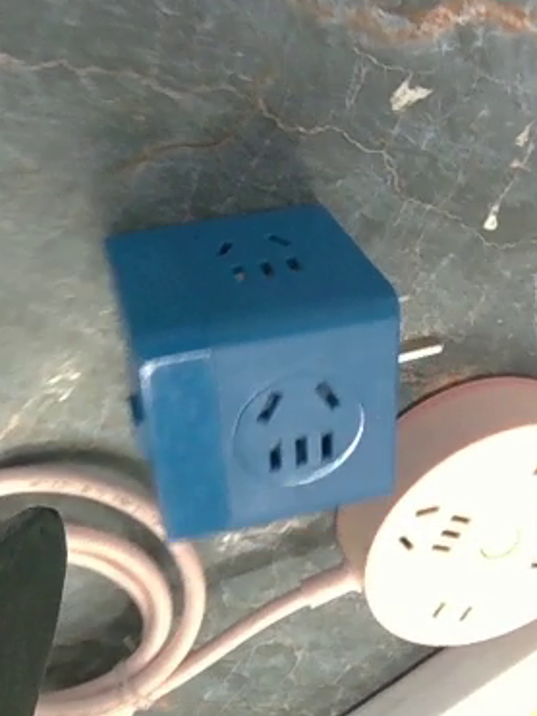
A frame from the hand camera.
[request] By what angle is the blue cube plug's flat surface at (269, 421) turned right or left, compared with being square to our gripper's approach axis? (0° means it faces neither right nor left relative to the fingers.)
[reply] right by 19 degrees
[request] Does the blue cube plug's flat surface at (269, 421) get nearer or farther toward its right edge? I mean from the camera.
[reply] farther
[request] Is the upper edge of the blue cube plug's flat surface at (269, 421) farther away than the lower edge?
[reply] no
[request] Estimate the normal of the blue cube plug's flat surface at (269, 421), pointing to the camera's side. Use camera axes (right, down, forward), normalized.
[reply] [0.27, 0.45, -0.85]
